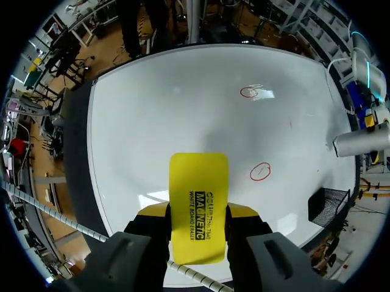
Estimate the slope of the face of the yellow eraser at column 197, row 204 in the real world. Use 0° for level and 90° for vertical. 7°
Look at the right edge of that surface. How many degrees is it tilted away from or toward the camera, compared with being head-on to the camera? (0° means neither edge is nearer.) away by 4°
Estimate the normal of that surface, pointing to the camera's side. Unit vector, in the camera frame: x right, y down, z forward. x=0.05, y=-0.24, z=-0.97
